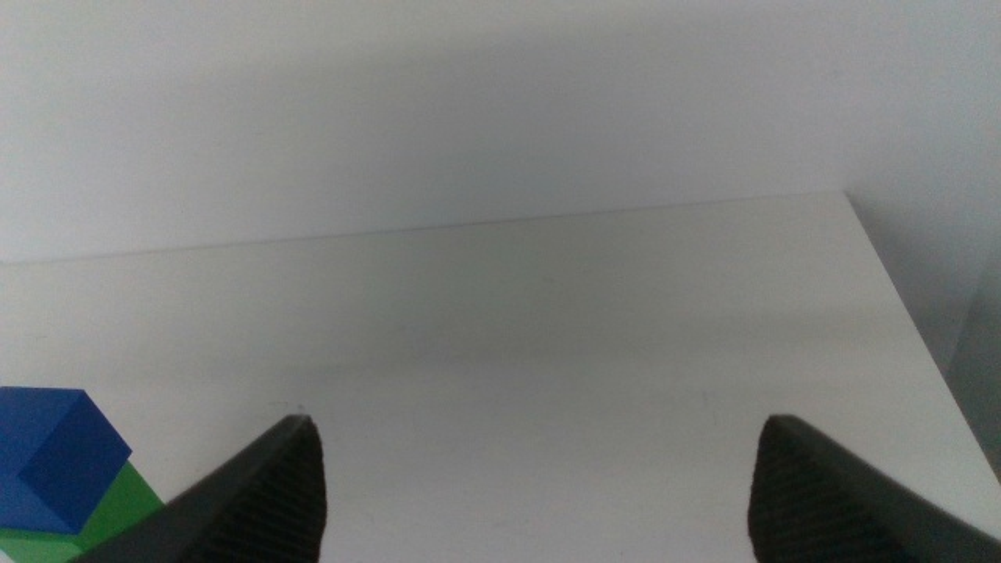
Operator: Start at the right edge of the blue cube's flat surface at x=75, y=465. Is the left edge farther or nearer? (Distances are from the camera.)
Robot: nearer
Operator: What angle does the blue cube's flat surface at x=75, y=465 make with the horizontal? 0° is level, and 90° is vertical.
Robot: 87°
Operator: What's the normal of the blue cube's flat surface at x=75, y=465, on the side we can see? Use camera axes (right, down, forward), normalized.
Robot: x=0.95, y=0.03, z=-0.31
